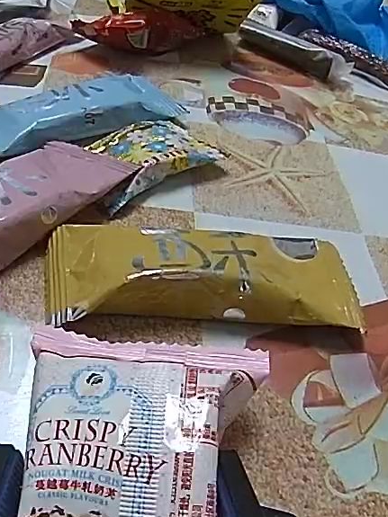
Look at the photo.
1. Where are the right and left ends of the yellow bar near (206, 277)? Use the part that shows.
(368, 293) and (44, 264)
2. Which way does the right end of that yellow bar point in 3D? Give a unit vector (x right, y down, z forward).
(0.97, 0.09, 0.23)
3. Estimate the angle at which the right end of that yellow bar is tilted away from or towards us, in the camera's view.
16° away.
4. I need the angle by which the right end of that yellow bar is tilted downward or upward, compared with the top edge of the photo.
5° down.
